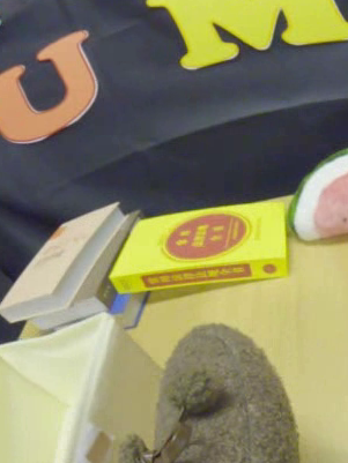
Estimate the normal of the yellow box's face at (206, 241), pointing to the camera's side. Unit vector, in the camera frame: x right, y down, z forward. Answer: [-0.31, -0.81, -0.50]
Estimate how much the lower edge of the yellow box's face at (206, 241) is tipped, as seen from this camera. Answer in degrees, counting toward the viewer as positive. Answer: 55
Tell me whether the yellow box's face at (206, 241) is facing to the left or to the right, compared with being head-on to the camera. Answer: left
